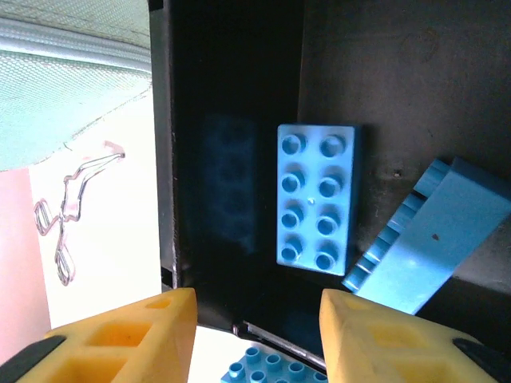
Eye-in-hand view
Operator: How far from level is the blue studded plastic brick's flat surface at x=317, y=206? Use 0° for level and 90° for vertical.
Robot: 9°.
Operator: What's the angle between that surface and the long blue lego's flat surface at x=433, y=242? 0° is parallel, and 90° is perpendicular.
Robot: 10°.
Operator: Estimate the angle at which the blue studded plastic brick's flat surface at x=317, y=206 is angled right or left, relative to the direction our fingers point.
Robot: 27° left.
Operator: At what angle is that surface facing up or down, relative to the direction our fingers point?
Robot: 12° up.
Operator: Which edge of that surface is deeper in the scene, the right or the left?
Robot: Left.
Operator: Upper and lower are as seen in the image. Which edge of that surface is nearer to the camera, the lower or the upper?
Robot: Upper.
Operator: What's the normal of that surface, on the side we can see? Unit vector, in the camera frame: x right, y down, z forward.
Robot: x=-0.45, y=0.22, z=-0.86
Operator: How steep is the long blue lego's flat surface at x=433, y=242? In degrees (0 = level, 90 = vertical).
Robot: 3°.
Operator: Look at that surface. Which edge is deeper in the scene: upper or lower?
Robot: Lower.
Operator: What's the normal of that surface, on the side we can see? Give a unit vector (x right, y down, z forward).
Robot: x=-0.59, y=0.15, z=-0.79
